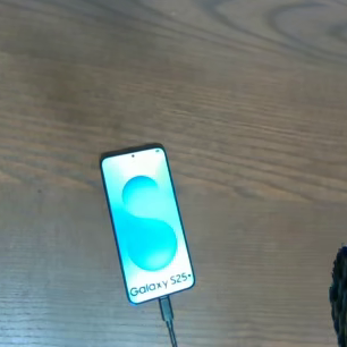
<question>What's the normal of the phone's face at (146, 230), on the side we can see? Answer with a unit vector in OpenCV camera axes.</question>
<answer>x=0.26, y=-0.11, z=-0.96</answer>
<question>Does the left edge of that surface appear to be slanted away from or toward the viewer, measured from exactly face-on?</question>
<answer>toward</answer>
